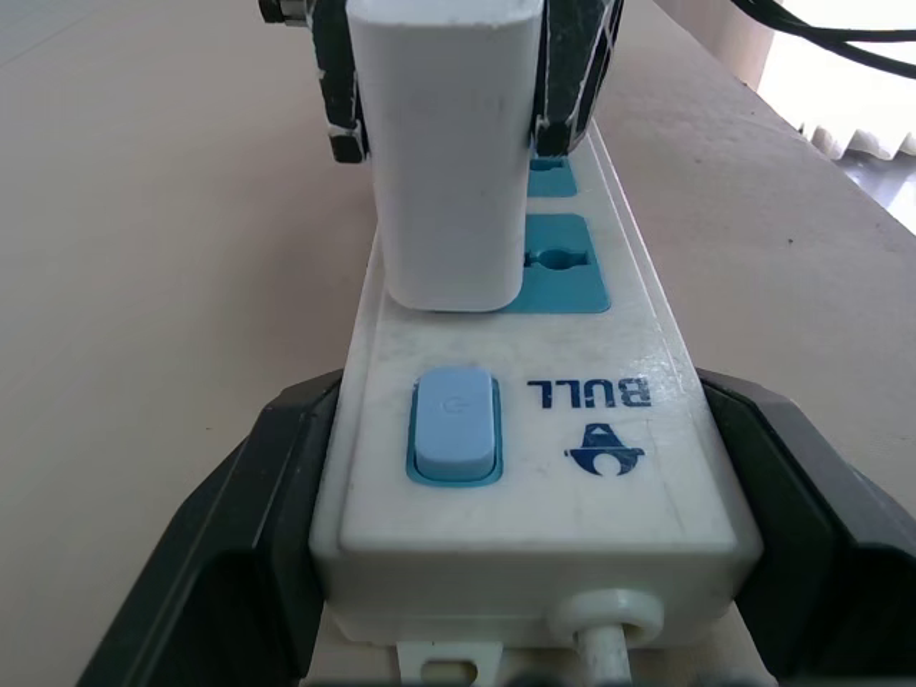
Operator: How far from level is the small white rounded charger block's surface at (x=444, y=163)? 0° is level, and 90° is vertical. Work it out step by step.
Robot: Normal (right, down, forward): x=-0.08, y=0.74, z=-0.66
Up: x=-0.02, y=-0.72, z=-0.69
Result: 86°.
